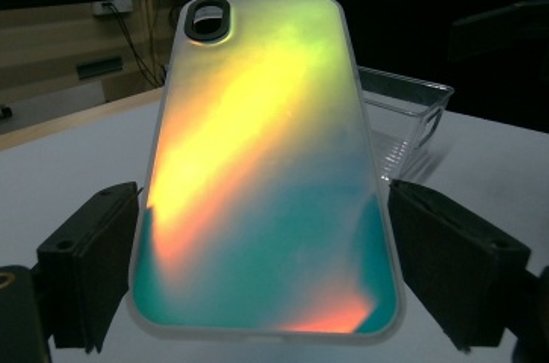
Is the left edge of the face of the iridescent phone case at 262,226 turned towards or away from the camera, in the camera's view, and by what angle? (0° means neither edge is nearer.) 3° towards the camera
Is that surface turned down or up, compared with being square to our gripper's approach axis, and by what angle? 38° up
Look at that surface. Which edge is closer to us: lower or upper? the lower edge
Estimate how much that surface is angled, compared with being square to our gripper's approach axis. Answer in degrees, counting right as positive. -3
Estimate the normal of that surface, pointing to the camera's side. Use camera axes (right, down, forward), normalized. (0.08, -0.34, -0.94)
